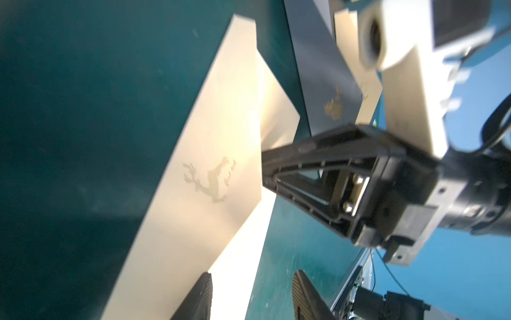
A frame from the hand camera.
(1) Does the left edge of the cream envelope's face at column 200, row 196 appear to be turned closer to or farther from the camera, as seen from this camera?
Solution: closer
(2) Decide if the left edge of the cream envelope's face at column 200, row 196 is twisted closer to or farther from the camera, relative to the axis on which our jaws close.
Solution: closer
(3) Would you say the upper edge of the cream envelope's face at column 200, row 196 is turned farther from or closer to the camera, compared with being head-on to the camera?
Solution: closer
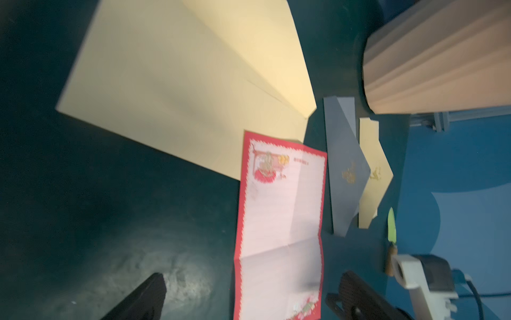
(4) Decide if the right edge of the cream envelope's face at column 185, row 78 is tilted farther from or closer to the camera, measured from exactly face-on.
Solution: farther
